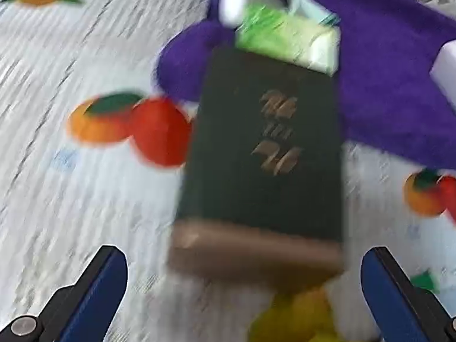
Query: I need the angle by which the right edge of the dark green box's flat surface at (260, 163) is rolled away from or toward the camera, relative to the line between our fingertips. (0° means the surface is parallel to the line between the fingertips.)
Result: 13° away from the camera
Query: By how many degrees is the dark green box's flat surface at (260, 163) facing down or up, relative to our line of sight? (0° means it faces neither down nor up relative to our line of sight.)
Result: 30° up
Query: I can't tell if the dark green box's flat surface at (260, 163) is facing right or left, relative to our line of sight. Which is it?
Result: right
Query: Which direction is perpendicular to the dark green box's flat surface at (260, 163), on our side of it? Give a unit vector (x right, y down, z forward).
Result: [0.21, -0.46, -0.86]
